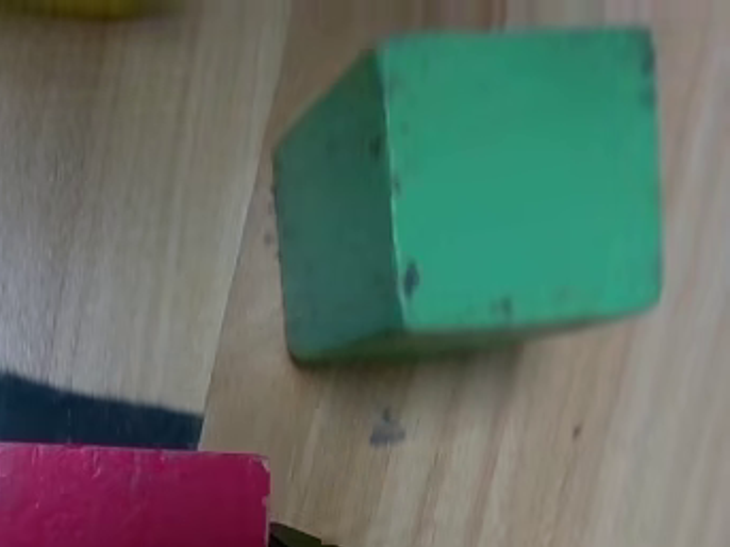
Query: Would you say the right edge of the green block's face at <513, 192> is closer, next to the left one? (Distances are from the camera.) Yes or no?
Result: no
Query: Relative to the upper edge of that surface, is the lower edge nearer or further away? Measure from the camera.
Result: nearer
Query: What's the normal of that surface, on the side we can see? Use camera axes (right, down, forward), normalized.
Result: [0.43, -0.22, -0.87]
